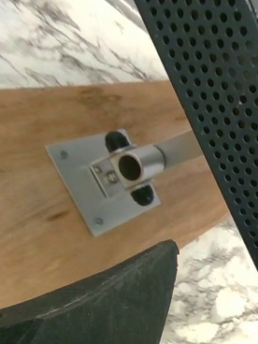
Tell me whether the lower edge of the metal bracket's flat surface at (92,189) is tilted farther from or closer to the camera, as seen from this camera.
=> Closer to the camera.
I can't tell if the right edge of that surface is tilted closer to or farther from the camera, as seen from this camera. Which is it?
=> Farther from the camera.
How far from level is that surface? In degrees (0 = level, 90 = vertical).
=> 3°.
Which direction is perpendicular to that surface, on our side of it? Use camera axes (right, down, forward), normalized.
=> x=0.58, y=-0.30, z=-0.76
